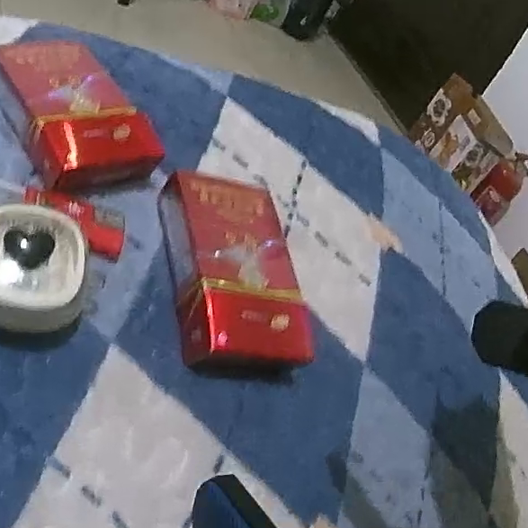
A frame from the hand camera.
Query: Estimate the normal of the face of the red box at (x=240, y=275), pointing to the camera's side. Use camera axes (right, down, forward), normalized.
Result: [0.56, -0.53, -0.64]
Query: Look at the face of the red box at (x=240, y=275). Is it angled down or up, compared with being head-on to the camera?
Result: Up.
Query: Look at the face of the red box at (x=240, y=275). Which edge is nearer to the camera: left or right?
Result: The left edge.
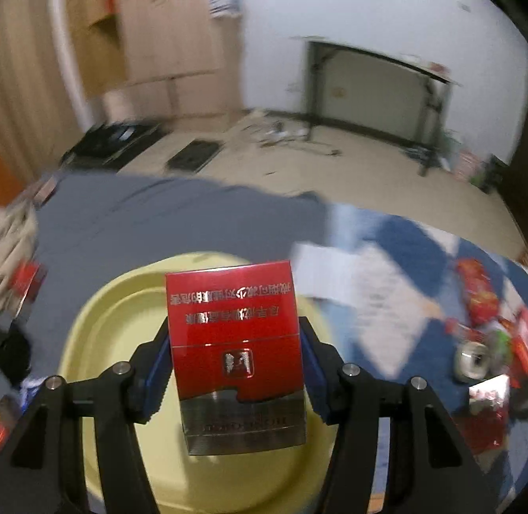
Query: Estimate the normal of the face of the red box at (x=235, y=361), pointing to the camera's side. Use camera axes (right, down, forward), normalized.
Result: [0.11, -0.23, -0.97]
